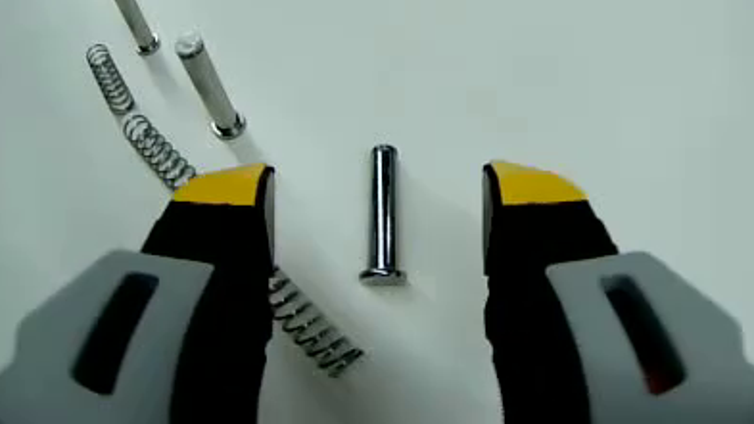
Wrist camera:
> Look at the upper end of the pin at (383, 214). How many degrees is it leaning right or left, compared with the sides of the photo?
Right by 1°
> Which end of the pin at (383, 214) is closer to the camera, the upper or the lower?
The lower end
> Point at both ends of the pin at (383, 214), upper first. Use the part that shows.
(384, 144) and (381, 283)
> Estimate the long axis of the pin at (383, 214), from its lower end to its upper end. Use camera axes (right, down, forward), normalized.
(0.03, -0.92, 0.39)
